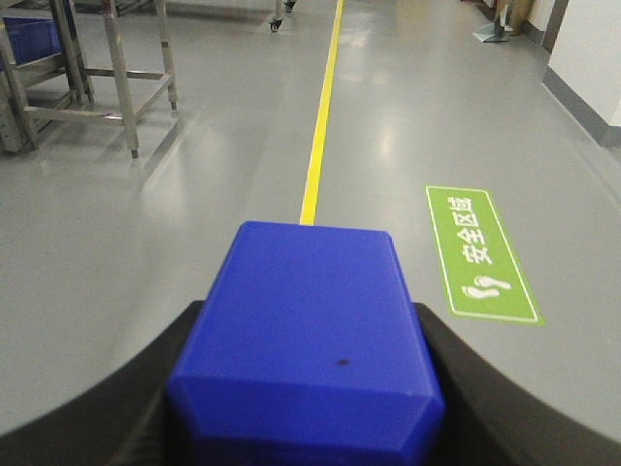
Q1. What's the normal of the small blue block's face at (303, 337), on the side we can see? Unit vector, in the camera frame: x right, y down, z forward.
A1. x=0.04, y=-0.93, z=-0.37

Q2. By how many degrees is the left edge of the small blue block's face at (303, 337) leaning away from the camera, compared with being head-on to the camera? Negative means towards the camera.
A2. -3

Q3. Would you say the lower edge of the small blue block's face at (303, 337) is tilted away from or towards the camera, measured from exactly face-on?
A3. Towards the camera

